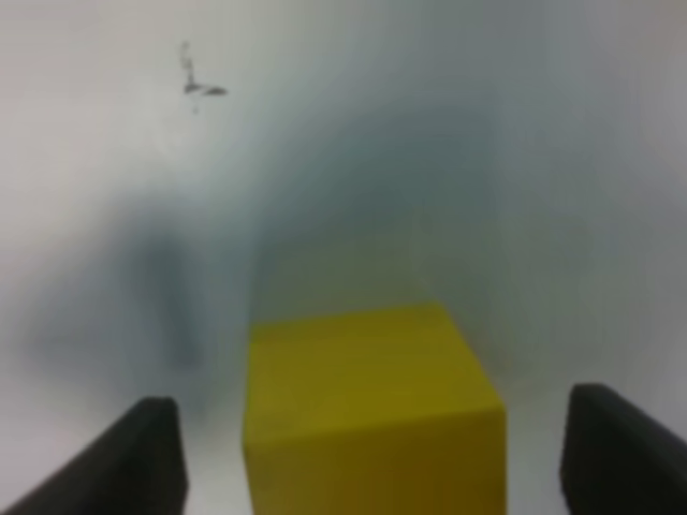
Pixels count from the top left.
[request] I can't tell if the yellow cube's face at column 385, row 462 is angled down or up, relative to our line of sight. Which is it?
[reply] Down.
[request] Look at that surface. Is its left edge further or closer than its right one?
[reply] Closer.
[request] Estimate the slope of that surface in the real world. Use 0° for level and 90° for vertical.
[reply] 2°.
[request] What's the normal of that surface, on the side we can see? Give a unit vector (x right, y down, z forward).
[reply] (0.13, 0.28, -0.95)
